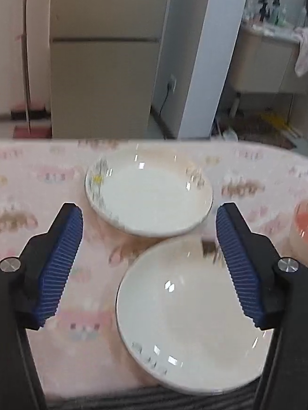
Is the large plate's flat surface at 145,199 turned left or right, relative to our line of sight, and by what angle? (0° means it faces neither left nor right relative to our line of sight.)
Right by 11°

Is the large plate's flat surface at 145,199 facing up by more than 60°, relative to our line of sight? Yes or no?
No

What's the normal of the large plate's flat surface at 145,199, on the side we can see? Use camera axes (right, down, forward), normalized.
(0.16, -0.68, -0.72)

